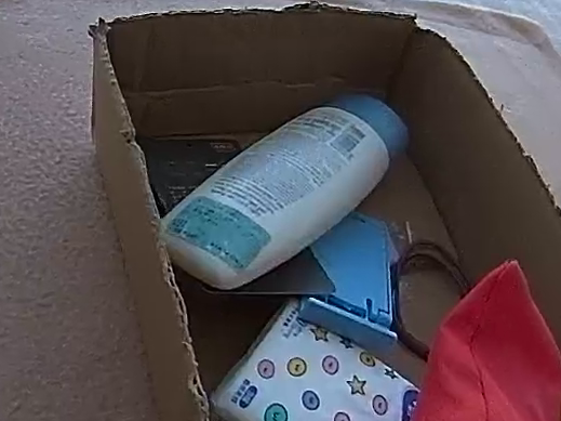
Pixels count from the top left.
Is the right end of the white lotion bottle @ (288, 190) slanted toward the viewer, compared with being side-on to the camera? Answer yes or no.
No
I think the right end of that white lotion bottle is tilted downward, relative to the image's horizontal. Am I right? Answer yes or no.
No
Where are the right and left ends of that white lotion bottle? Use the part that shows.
(395, 110) and (176, 268)
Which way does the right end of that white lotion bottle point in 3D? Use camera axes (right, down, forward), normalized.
[0.59, -0.41, 0.70]
